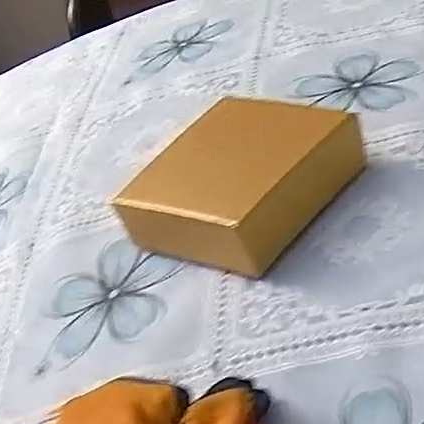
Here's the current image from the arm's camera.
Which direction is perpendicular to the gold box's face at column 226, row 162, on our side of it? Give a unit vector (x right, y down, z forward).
[-0.35, -0.72, -0.60]
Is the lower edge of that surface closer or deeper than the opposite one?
closer
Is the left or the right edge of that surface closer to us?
the right edge
